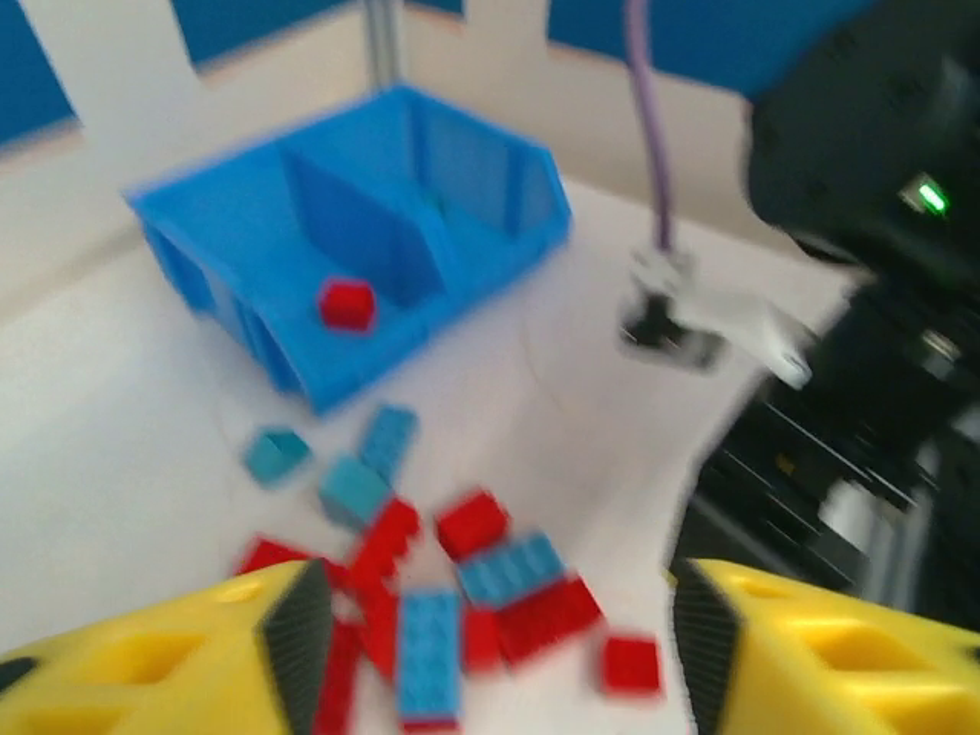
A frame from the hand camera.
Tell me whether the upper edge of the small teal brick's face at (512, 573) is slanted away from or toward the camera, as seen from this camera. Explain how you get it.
Normal (right, down, forward): (0.05, -0.63, -0.77)
Result: Away.
